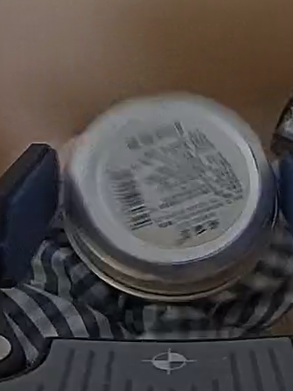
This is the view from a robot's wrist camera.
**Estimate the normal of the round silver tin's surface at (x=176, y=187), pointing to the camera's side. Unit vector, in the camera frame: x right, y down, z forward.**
x=-0.04, y=-0.35, z=-0.93

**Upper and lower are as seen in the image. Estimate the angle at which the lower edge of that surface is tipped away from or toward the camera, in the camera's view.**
Toward the camera by 21°

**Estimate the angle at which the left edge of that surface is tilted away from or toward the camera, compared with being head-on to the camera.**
0°

